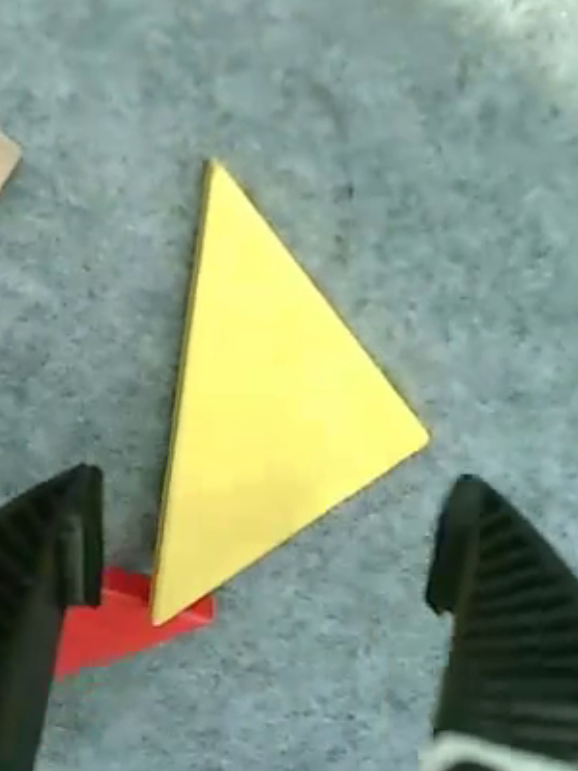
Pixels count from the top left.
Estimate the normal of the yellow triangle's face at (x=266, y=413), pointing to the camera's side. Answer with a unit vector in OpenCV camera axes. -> (0.15, 0.44, -0.89)
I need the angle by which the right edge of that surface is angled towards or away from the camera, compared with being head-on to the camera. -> Away by 8 deg
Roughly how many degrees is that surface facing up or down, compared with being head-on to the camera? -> Down by 28 deg
